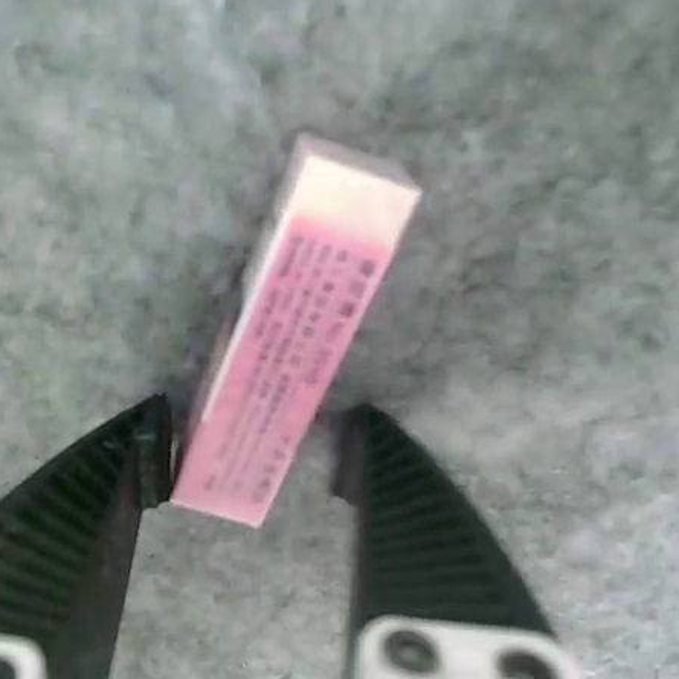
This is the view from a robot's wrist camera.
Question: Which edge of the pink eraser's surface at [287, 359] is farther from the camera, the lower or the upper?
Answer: Lower

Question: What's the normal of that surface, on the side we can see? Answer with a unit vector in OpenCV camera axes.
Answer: (0.09, 0.51, -0.86)

